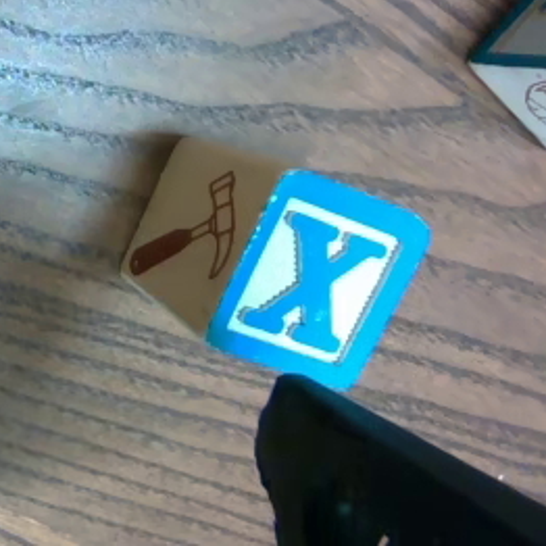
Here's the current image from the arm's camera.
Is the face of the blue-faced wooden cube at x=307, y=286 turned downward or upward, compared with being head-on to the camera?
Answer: down
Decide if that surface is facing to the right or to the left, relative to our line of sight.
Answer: right
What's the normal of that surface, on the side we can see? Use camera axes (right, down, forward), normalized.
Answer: x=0.56, y=0.32, z=-0.76
